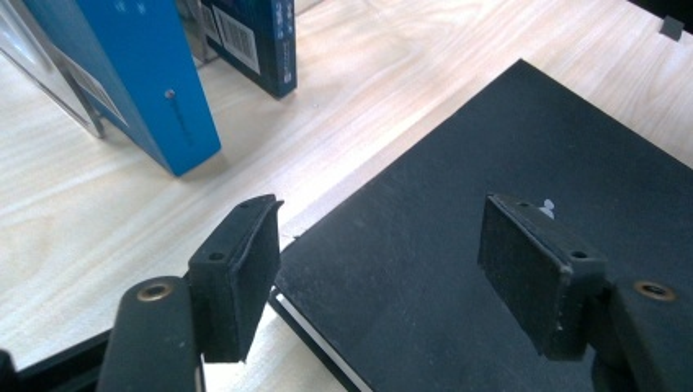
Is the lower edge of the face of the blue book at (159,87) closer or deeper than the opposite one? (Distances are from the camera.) Deeper
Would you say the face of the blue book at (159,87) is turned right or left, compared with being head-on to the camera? Right
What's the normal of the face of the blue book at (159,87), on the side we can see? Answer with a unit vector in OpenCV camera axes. [0.68, 0.67, -0.29]
